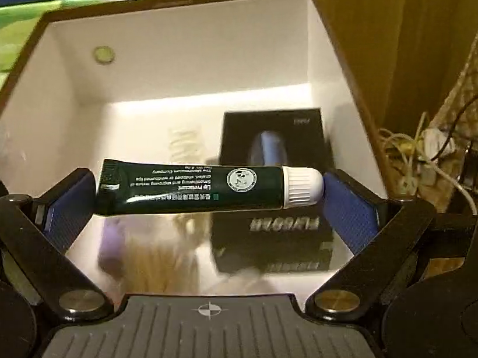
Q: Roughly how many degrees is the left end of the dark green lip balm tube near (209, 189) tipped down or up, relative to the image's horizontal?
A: 0°.
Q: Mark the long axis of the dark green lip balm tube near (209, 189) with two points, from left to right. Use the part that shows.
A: (94, 187) and (325, 186)
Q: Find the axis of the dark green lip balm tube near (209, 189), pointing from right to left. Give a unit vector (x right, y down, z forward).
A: (-1.00, 0.02, -0.03)
